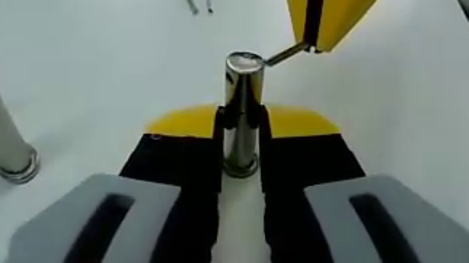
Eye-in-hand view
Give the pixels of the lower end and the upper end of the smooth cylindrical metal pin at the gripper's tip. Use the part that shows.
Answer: (238, 176) and (244, 52)
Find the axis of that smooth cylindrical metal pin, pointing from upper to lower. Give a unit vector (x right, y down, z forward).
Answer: x=-0.03, y=0.69, z=0.72
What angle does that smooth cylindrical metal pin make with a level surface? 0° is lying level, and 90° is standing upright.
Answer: 87°
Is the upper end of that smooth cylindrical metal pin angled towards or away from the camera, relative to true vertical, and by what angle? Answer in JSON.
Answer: {"direction": "away", "degrees": 3}
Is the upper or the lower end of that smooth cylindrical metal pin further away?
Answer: Lower
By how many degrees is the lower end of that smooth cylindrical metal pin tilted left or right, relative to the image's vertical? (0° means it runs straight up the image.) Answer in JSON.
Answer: {"direction": "left", "degrees": 3}
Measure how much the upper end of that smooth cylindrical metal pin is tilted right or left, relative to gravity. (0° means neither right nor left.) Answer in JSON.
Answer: {"direction": "left", "degrees": 1}
